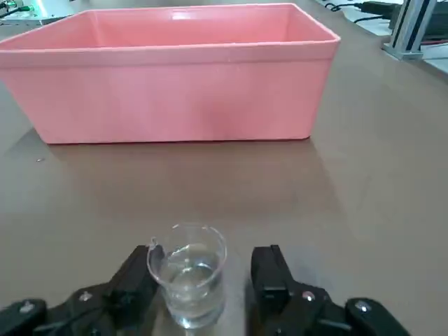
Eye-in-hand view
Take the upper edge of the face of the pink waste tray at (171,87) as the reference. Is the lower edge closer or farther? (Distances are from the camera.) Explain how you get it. Normal (right, down, forward): [-0.01, 0.69, -0.73]
Result: farther
